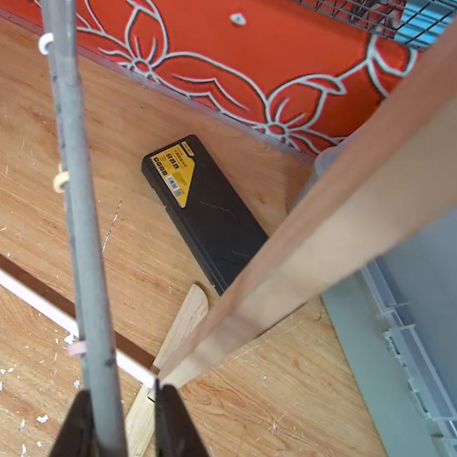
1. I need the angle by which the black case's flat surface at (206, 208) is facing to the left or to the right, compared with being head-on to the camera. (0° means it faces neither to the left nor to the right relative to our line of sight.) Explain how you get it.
Normal (right, down, forward): (0.32, -0.39, -0.86)
Result: to the right by 17 degrees
